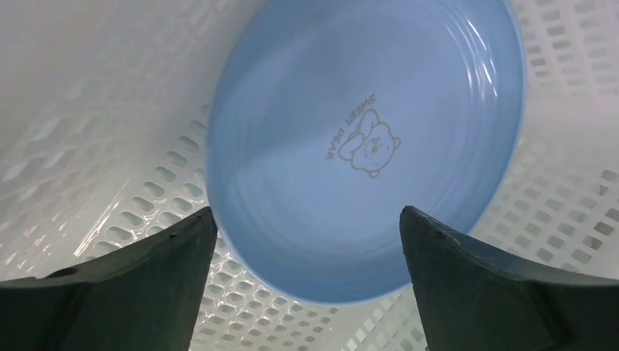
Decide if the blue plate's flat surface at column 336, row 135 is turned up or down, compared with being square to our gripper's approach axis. Up
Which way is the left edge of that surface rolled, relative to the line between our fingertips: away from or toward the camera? Toward
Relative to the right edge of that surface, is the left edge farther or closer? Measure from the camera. Closer
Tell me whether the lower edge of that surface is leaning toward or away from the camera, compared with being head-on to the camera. Away
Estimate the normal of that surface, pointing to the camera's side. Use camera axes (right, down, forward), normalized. [0.39, 0.34, -0.86]
